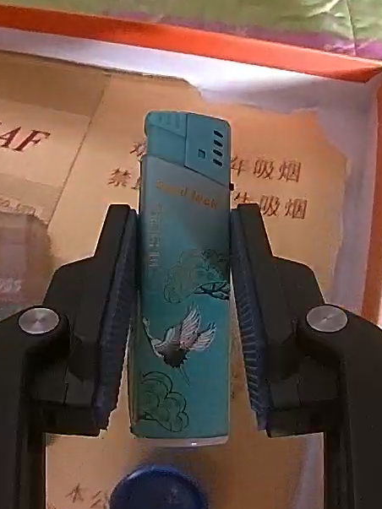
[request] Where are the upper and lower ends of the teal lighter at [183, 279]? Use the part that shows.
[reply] [187, 111] and [179, 445]
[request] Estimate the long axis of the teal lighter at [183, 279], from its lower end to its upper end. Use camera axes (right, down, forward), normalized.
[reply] x=0.02, y=-0.97, z=0.22
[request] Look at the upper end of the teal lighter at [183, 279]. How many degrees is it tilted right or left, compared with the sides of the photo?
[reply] 1 degree right.
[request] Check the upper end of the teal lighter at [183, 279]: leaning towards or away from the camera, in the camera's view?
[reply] Away.
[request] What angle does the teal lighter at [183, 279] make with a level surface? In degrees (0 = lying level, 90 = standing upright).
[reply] 4 degrees.
